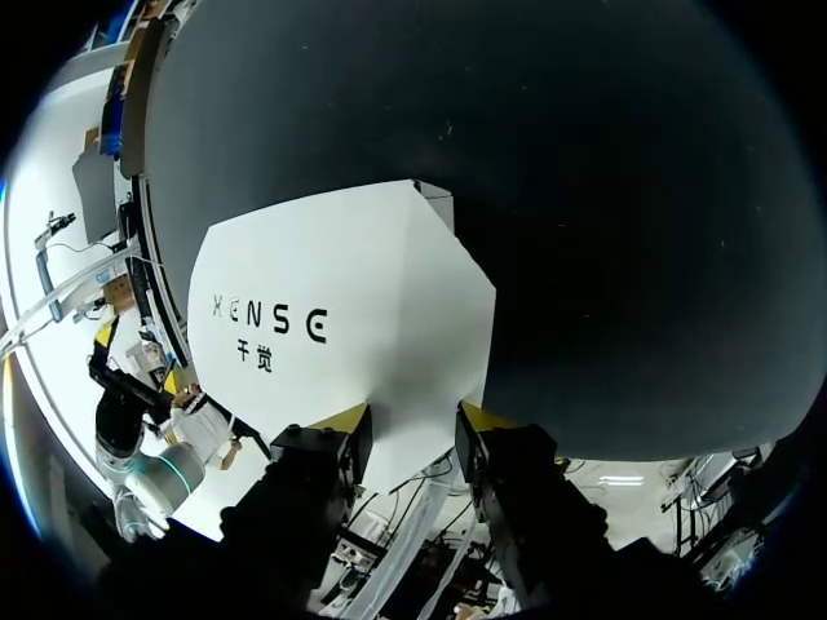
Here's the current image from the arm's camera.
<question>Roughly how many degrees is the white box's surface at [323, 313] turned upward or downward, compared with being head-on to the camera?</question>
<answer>Down by 4 degrees</answer>
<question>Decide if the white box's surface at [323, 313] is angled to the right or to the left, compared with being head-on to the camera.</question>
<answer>Left</answer>
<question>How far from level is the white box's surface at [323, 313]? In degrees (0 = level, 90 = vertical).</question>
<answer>21 degrees</answer>
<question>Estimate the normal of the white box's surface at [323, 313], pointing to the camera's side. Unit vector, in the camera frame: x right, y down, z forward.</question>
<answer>x=-0.37, y=0.05, z=-0.93</answer>
